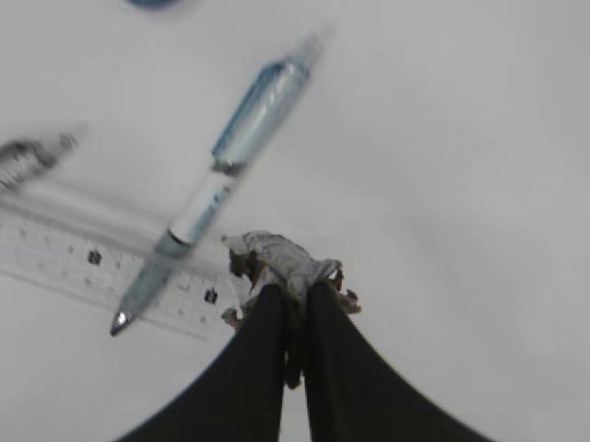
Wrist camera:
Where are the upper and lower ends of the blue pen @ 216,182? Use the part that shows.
312,34 and 115,337
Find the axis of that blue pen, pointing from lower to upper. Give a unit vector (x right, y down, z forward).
[0.56, -0.80, -0.21]
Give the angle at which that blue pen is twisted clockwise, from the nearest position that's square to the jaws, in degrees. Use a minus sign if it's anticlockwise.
34
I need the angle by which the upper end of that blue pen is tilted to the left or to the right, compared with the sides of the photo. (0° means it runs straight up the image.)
to the right by 33 degrees
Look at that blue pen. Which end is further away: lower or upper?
the lower end
